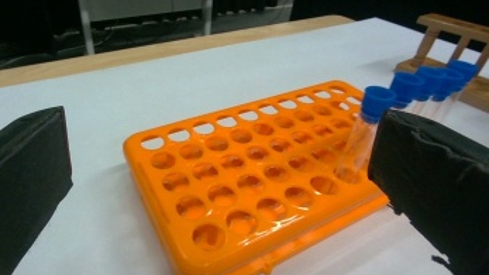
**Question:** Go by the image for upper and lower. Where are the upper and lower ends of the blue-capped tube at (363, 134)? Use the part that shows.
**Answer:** (381, 87) and (344, 181)

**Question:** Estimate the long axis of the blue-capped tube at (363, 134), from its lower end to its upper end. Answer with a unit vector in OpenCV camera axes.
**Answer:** x=0.02, y=-0.67, z=-0.74

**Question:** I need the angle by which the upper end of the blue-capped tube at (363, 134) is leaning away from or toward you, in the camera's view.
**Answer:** Toward me by 44 deg.

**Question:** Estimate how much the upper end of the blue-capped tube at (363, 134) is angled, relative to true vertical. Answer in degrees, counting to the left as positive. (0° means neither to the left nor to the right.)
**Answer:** 2

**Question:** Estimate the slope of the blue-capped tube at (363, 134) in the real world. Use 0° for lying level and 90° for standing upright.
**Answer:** 80 deg.

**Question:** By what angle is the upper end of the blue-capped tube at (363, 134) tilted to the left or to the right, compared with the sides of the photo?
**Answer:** To the right by 21 deg.

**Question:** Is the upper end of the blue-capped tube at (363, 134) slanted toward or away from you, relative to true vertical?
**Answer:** Toward me.

